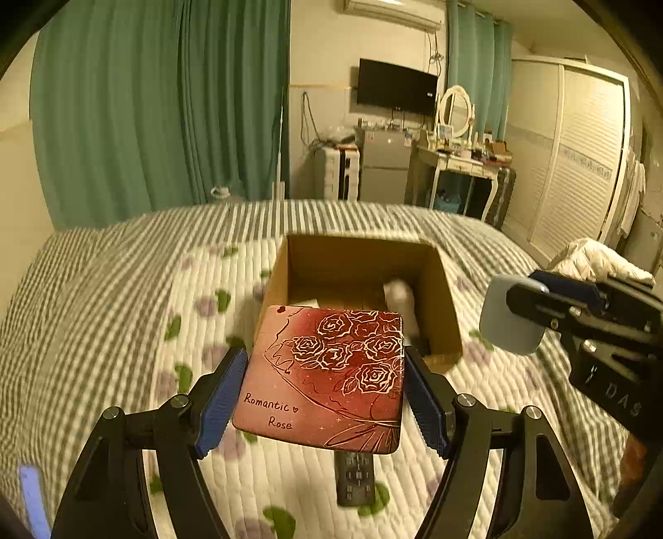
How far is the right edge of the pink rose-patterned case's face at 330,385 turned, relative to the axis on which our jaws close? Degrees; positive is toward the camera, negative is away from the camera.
4

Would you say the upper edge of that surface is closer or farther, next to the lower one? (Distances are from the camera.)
farther

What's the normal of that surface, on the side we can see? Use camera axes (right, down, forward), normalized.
(-0.03, -0.70, -0.72)

